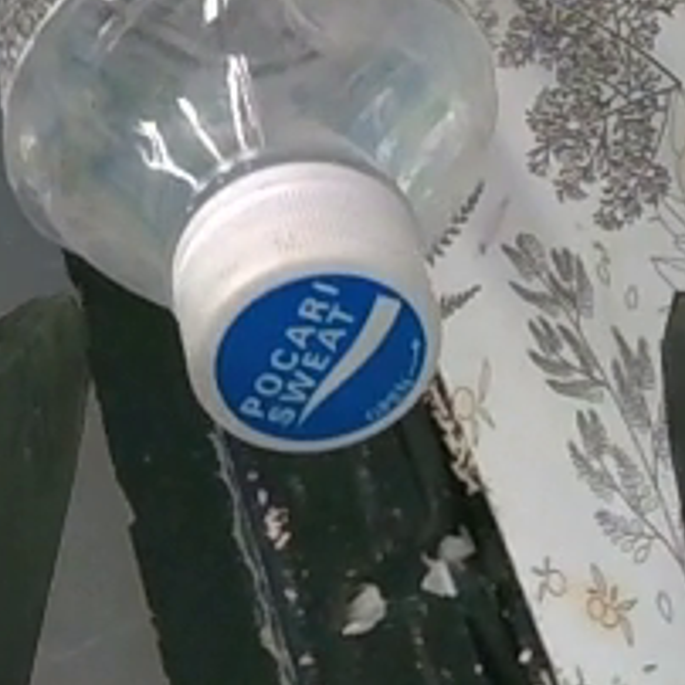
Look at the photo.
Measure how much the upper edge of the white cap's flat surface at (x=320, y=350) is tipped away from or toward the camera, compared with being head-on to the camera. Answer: Toward by 36°
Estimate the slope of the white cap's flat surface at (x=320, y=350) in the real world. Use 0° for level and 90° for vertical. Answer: 65°
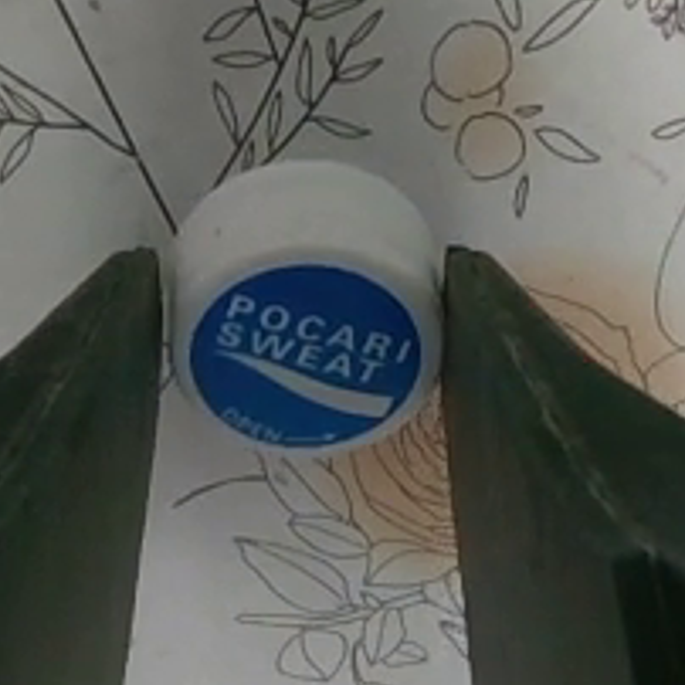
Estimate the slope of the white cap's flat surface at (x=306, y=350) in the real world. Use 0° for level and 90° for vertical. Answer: 4°
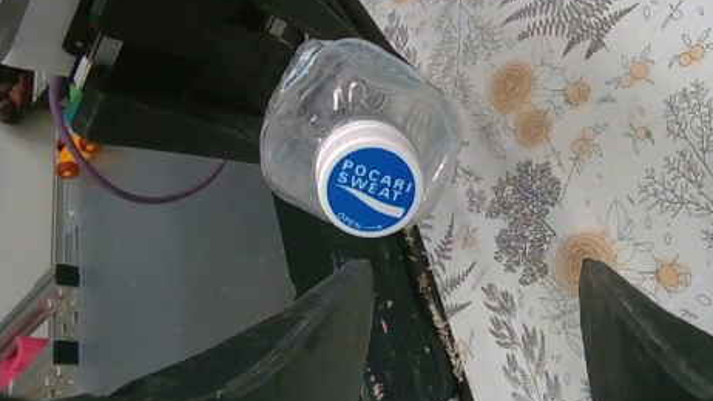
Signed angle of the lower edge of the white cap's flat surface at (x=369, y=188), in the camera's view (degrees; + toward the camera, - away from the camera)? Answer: -15
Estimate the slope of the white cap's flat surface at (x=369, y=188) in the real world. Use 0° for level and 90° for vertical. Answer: 58°
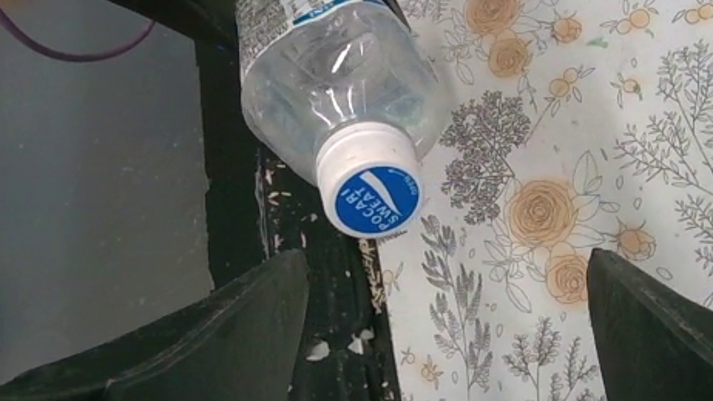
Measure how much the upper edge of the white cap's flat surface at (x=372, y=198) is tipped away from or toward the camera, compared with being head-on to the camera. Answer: Toward by 37°
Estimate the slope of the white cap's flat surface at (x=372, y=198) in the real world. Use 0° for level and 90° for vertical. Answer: 67°
